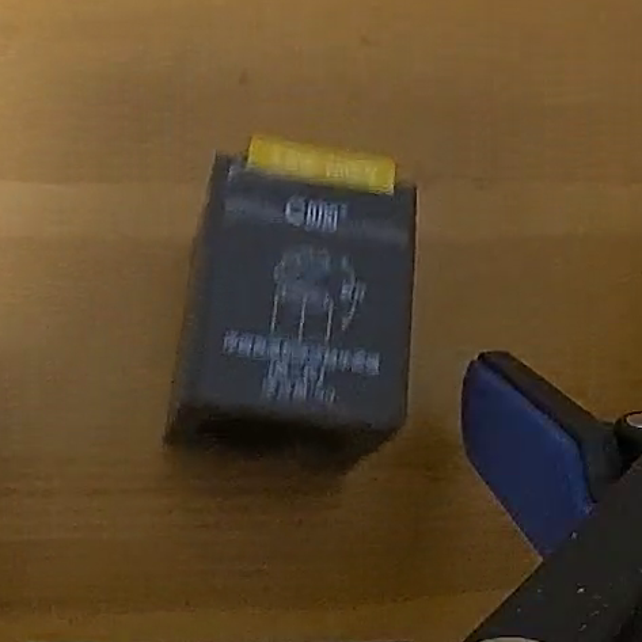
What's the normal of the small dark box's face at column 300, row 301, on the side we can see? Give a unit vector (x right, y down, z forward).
[0.22, -0.29, -0.93]
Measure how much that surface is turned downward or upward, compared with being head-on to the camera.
18 degrees up
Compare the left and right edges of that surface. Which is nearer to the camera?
Left
